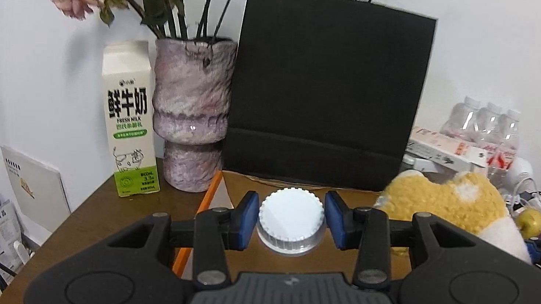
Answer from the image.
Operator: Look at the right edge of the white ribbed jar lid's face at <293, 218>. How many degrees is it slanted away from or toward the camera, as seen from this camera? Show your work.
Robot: Normal (right, down, forward): [-0.07, -0.70, -0.71]
Result: 1° toward the camera
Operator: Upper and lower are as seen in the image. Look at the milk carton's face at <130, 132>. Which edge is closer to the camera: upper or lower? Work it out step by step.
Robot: Normal (right, down, forward): [0.50, 0.42, -0.76]
Result: The upper edge
